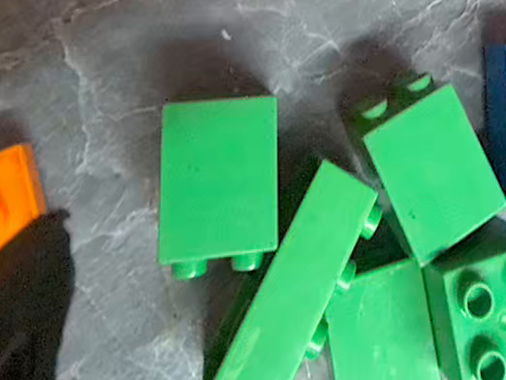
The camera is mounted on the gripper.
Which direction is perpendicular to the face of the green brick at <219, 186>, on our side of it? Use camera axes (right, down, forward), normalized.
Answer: (0.04, 0.16, -0.99)
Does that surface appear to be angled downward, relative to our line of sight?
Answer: yes
